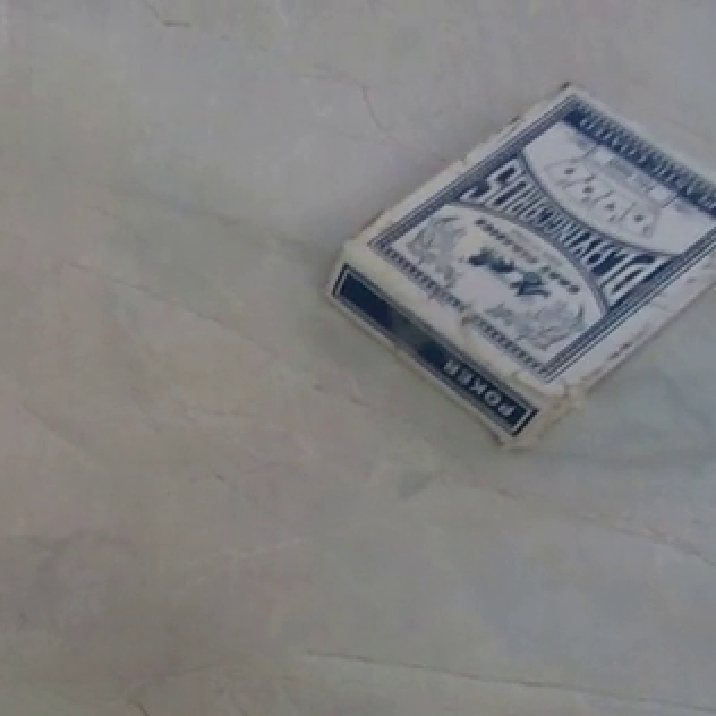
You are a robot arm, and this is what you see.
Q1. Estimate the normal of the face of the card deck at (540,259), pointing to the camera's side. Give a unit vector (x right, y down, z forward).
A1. [0.27, -0.57, -0.77]

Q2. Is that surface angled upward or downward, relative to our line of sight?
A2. upward

